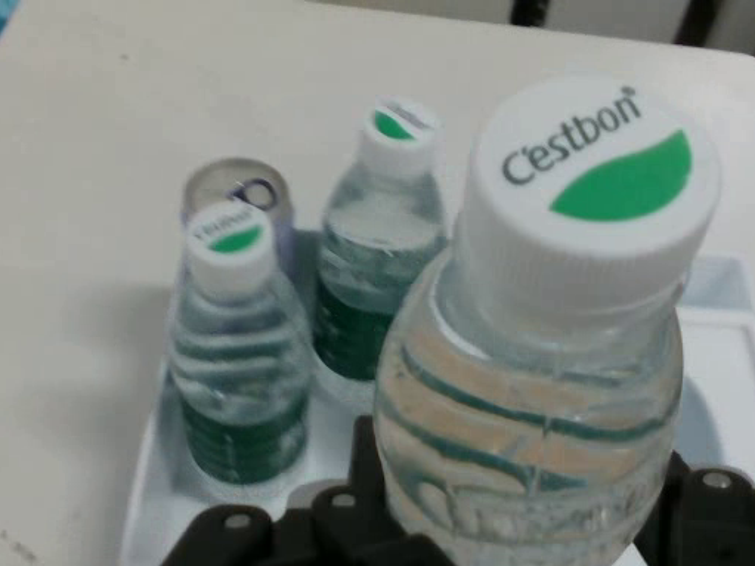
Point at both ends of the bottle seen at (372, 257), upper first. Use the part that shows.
(416, 102) and (331, 405)
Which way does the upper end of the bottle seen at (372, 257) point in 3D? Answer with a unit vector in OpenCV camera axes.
(0.20, -0.70, -0.69)
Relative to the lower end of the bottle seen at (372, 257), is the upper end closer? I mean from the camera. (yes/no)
Yes
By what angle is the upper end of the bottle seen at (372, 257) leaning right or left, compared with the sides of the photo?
Right by 16°
